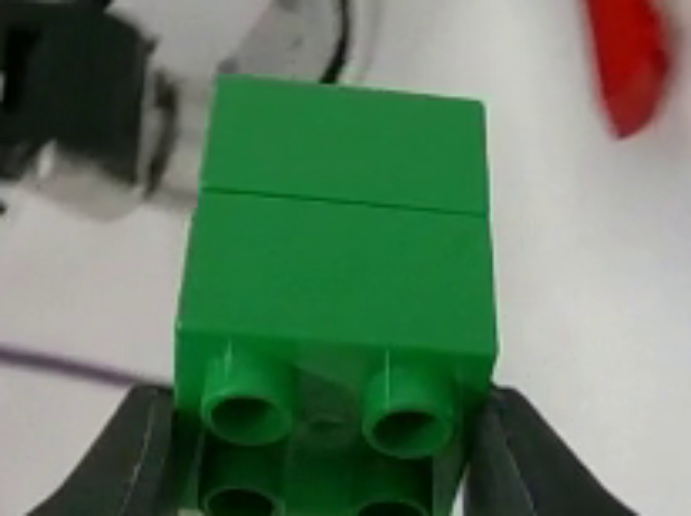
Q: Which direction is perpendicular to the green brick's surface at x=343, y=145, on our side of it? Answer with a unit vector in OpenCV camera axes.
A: x=0.09, y=-0.67, z=-0.73
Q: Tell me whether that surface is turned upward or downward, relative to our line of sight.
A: up
